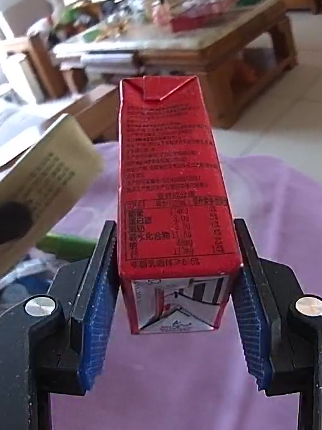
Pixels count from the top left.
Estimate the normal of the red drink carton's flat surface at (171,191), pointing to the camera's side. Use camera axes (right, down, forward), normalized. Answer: (-0.04, -0.58, -0.81)
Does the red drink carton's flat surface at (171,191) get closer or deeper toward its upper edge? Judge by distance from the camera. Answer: Deeper.
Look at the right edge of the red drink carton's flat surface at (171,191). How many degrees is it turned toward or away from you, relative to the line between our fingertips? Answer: 2° toward me.
